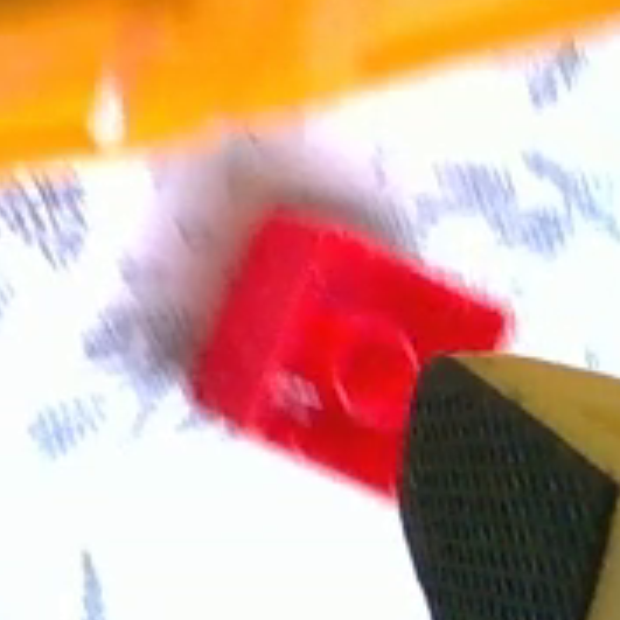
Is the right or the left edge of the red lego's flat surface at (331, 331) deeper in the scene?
the right edge
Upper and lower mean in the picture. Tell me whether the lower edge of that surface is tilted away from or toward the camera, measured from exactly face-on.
away from the camera
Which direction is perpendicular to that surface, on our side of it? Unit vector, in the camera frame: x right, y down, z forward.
(0.48, 0.17, -0.86)
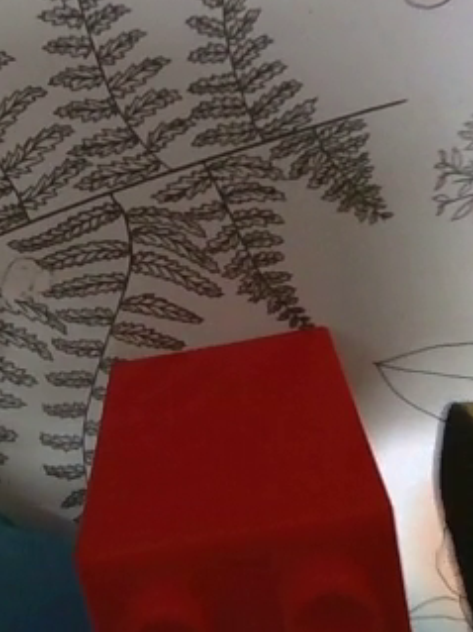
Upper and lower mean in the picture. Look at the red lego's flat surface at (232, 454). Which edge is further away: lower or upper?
the upper edge
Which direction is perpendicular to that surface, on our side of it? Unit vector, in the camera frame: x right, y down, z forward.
(-0.14, -0.89, -0.44)
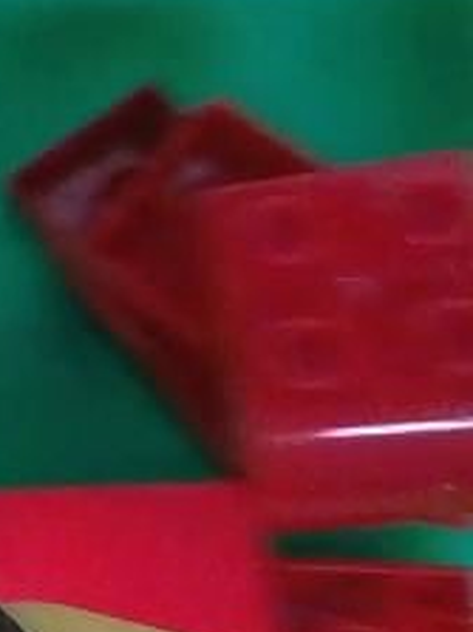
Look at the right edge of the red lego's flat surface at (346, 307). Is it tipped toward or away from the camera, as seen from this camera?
away from the camera
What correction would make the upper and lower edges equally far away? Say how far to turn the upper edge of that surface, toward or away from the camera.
turn it 4 deg toward the camera
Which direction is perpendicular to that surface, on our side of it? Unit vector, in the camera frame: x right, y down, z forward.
(0.09, -0.06, -0.99)
